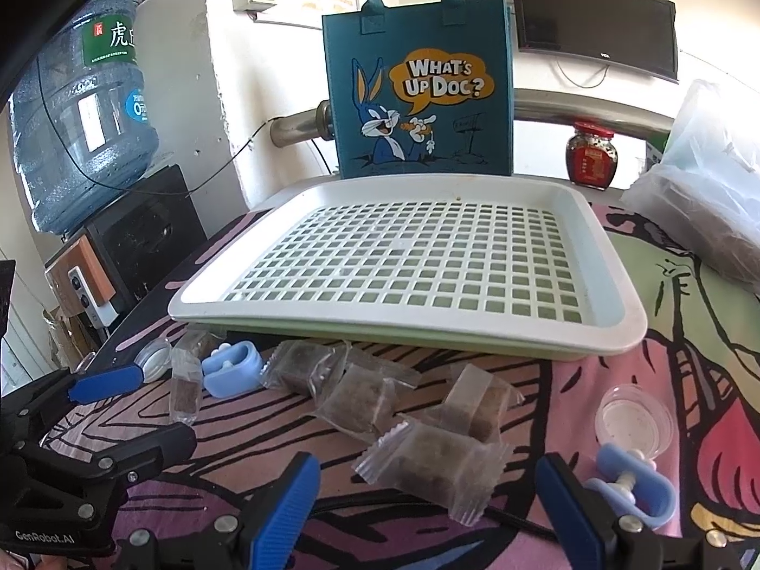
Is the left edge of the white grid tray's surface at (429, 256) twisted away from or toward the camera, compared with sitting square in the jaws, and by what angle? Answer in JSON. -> {"direction": "away", "degrees": 4}
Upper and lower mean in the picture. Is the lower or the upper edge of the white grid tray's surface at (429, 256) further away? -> the upper edge
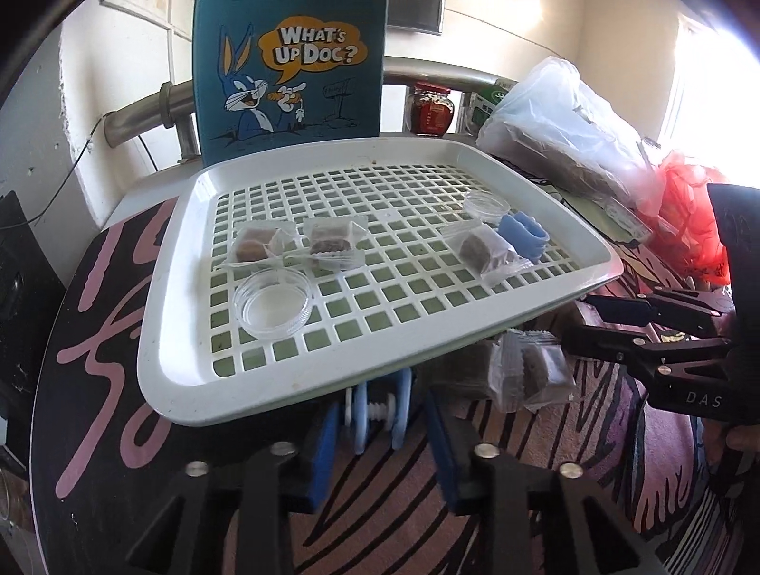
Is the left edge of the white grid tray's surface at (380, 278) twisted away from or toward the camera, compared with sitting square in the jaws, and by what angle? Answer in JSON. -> {"direction": "toward", "degrees": 3}
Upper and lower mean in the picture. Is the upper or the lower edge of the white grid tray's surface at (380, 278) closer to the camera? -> the lower edge
